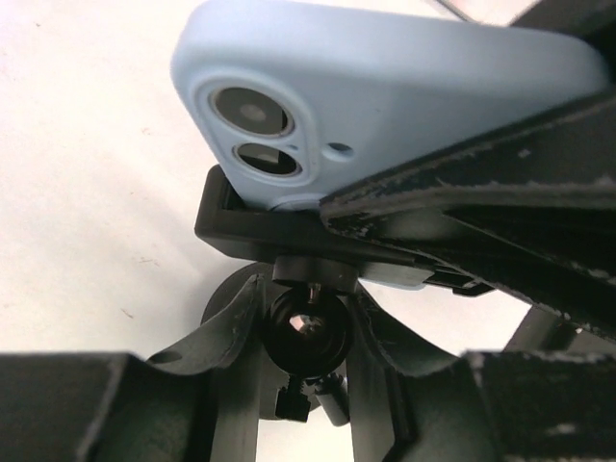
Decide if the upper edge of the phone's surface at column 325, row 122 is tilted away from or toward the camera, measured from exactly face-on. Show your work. Normal (right, down, forward): [-0.19, 0.93, -0.32]
Result: toward the camera
